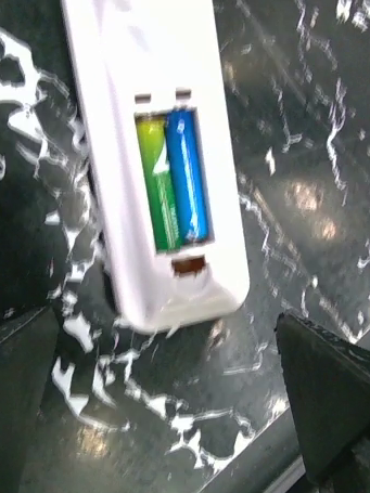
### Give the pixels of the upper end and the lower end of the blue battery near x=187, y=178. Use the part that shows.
x=176, y=110 and x=196, y=242

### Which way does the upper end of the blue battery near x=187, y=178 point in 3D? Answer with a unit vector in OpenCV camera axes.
[-0.16, -0.98, -0.11]

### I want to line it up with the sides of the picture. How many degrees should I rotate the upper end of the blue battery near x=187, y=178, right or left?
turn it right by 9 degrees

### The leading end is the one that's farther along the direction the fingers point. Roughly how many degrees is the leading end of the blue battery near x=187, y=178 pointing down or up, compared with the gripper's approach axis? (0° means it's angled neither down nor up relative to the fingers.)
up by 49 degrees

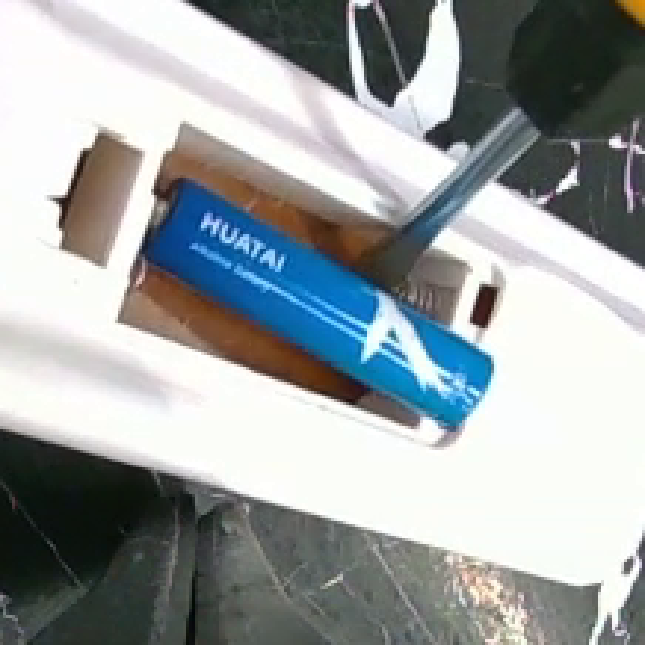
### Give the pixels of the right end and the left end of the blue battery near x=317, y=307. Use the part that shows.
x=480, y=399 and x=156, y=217

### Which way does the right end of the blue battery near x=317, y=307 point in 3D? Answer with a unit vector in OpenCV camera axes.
[0.79, 0.44, 0.43]

